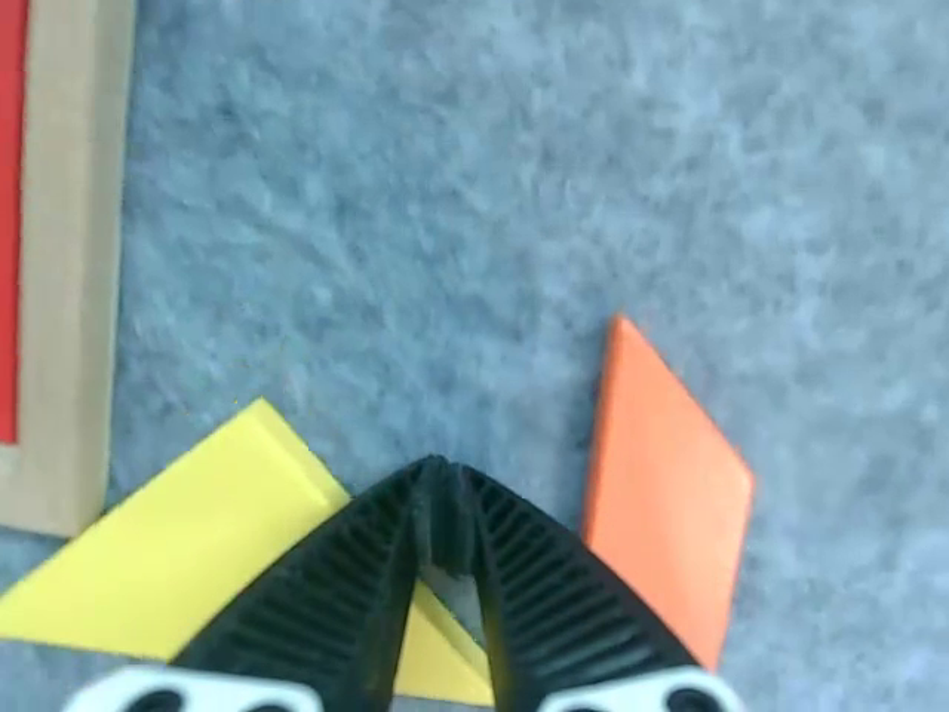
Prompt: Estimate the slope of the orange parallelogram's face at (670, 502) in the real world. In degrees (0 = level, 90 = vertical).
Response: 3°

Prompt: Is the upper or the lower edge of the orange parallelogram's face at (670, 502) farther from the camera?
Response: the lower edge

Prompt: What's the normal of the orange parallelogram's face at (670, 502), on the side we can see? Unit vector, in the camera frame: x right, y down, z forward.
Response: [-0.02, 0.24, -0.97]

